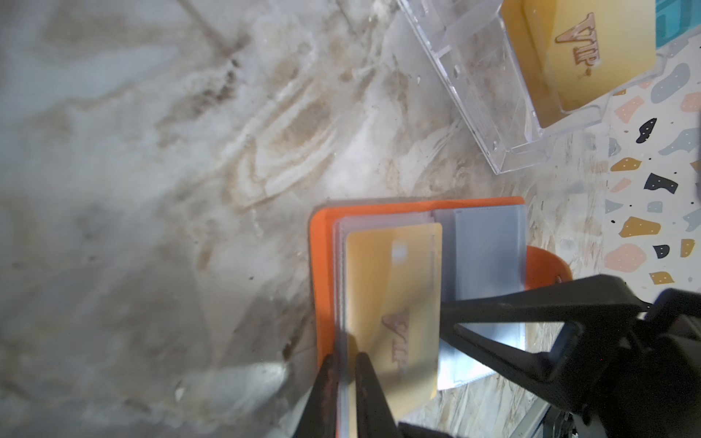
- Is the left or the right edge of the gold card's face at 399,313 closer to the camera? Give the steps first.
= Normal (right, down, forward): (0.50, 0.04, -0.86)
Result: the left edge
